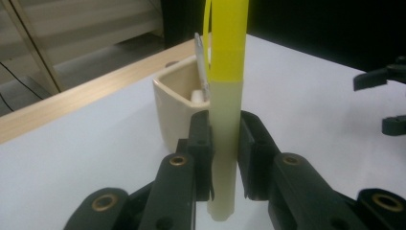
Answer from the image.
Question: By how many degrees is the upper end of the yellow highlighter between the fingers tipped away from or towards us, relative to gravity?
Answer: away by 21 degrees

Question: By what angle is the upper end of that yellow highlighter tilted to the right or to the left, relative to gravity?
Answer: left by 6 degrees

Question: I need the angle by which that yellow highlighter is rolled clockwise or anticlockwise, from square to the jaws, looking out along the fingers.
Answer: 0 degrees

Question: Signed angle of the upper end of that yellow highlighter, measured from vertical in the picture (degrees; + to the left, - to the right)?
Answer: -2

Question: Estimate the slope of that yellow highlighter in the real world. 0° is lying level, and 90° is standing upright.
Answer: 68 degrees

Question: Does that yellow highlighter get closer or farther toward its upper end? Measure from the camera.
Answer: closer

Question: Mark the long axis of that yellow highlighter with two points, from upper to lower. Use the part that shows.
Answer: column 229, row 0 and column 222, row 221

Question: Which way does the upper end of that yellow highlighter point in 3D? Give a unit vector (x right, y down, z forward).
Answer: x=-0.01, y=-0.94, z=-0.35

